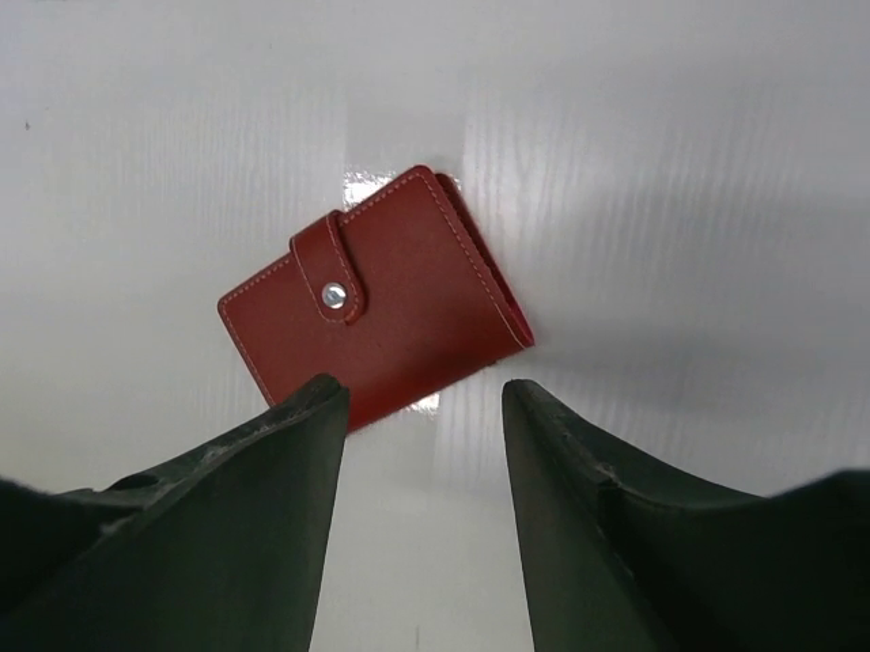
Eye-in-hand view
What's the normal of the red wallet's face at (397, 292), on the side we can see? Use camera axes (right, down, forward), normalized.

x=-0.25, y=0.14, z=-0.96

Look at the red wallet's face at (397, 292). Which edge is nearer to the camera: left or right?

right

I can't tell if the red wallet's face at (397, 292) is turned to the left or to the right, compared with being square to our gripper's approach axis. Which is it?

left

